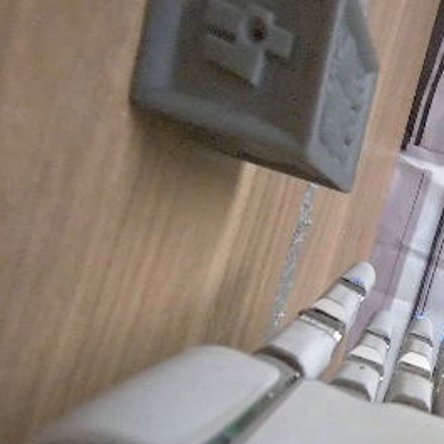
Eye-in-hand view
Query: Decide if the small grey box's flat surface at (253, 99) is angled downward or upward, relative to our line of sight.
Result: up
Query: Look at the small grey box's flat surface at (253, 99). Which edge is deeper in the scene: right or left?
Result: the left edge
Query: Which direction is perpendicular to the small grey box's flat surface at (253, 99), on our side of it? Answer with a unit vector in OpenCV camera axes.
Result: x=-0.51, y=-0.08, z=-0.85
